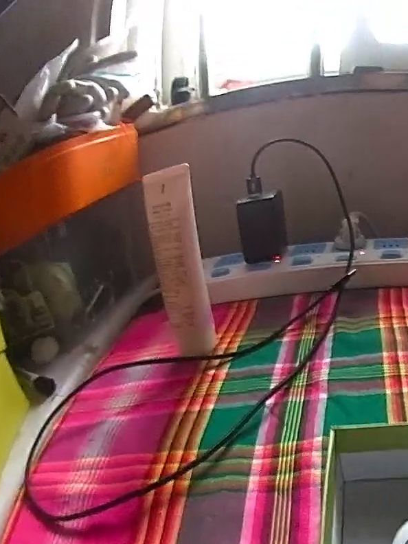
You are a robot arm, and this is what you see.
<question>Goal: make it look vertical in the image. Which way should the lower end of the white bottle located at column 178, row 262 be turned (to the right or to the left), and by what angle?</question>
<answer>Turn it to the left by 11°</answer>
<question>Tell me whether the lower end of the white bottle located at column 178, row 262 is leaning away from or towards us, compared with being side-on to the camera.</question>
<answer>Away from us</answer>
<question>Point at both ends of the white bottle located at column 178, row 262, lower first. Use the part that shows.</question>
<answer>column 201, row 356 and column 164, row 168</answer>
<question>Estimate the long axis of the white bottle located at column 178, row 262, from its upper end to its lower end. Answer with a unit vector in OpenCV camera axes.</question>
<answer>(0.24, 0.95, 0.20)</answer>
